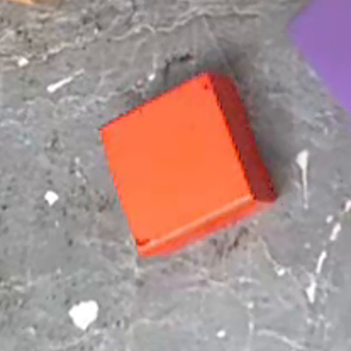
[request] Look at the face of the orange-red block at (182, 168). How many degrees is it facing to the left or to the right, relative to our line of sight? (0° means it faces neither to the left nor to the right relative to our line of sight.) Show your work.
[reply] Normal (right, down, forward): [-0.43, -0.01, -0.90]
Result: 25° left.
